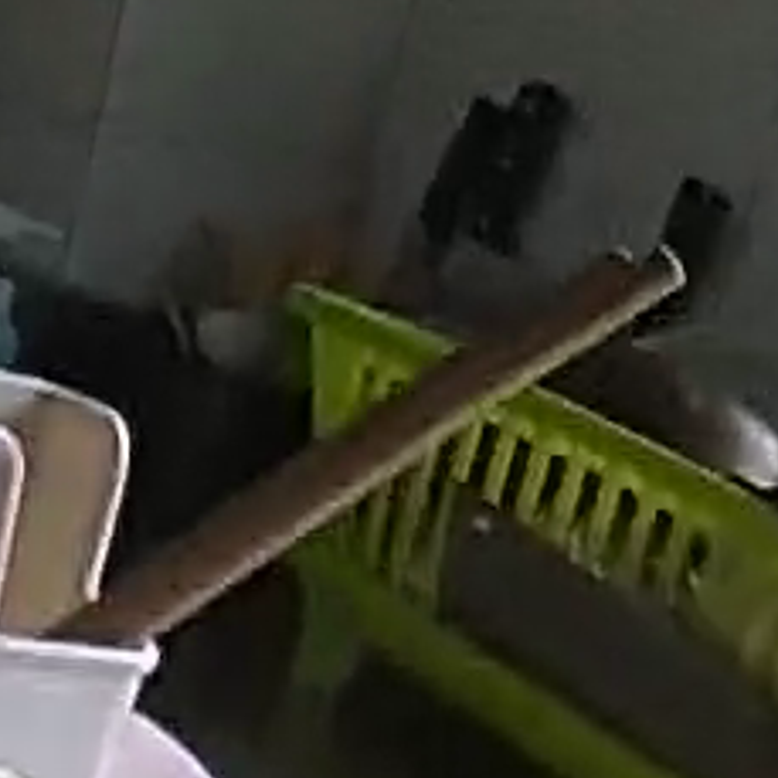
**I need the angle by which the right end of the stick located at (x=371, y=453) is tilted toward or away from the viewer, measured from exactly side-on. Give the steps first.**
Ends: right (x=674, y=257); left (x=66, y=659)
Axis, left to right (right, down, forward): x=0.82, y=-0.57, z=0.00
Result: Toward by 1 degree

